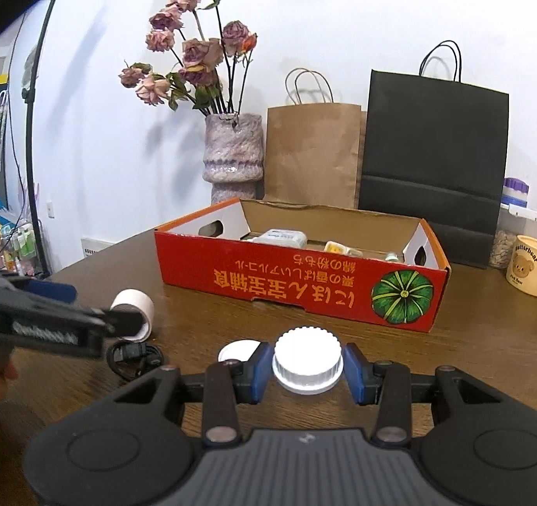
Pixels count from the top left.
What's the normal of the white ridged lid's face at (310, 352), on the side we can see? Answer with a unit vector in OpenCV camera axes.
x=-0.07, y=-0.88, z=-0.47
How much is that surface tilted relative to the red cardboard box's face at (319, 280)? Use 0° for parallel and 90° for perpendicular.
84°
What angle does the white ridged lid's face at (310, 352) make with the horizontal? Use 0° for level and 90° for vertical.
9°
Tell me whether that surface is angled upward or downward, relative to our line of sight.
Up
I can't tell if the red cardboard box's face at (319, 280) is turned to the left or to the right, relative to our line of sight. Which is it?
Left
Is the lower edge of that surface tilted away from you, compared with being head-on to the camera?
Yes
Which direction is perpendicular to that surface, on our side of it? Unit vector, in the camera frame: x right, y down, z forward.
x=-0.37, y=0.38, z=-0.85
